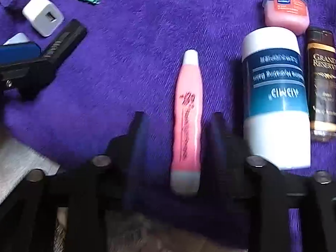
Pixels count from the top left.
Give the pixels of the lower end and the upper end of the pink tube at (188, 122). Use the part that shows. (184, 195) and (190, 49)
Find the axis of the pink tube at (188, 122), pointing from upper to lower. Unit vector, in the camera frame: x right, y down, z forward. (-0.07, 0.98, -0.18)
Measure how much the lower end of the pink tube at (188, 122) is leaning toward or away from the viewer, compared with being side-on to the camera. toward the viewer by 13°
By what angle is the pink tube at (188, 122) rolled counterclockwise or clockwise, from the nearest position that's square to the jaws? clockwise by 4°
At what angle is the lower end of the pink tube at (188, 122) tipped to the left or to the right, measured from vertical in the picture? to the left by 2°
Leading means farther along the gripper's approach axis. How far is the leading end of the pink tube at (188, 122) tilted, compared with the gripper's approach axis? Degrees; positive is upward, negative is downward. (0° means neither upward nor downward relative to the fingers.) 48
